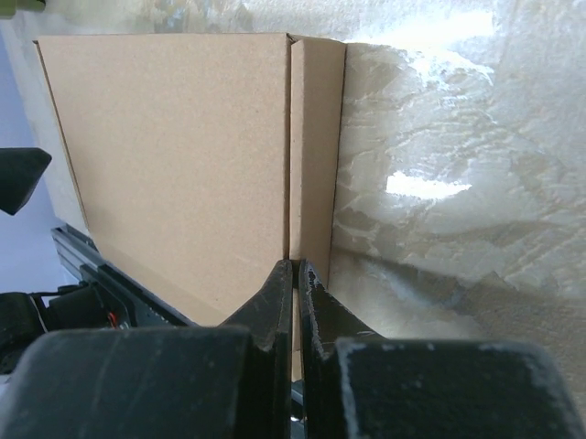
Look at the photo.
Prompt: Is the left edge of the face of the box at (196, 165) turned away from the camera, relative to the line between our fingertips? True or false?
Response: true

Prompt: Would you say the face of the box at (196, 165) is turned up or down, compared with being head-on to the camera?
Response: down

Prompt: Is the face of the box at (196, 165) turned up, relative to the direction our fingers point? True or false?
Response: true

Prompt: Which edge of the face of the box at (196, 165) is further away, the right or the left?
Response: the left edge

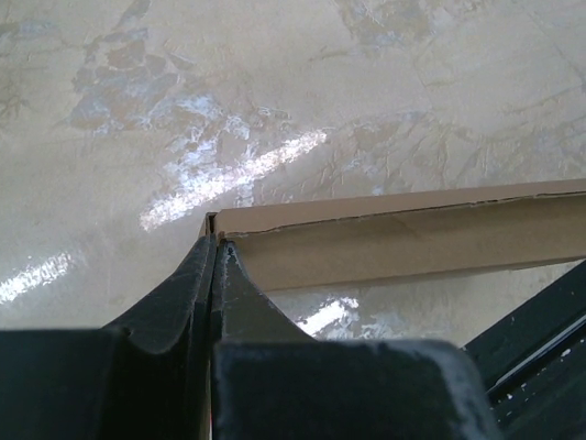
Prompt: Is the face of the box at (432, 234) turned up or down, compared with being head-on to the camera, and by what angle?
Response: down by 14°

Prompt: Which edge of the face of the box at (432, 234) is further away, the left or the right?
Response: the right edge

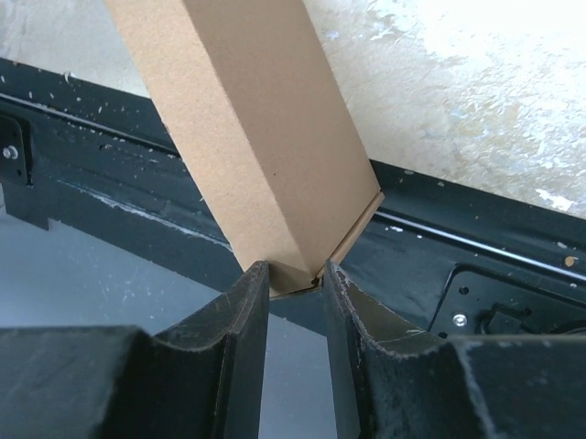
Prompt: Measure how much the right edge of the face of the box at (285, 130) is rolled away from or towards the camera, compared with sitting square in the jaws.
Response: away from the camera by 55°

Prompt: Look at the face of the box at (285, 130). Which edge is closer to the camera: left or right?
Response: the left edge

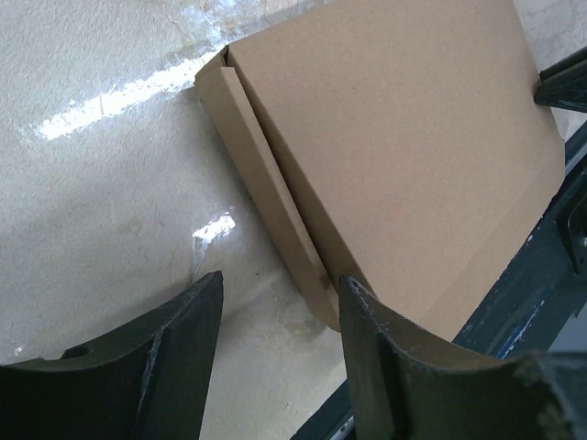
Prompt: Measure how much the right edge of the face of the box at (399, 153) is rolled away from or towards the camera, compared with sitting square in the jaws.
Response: away from the camera by 29°

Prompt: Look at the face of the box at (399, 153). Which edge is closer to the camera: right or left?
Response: the left edge

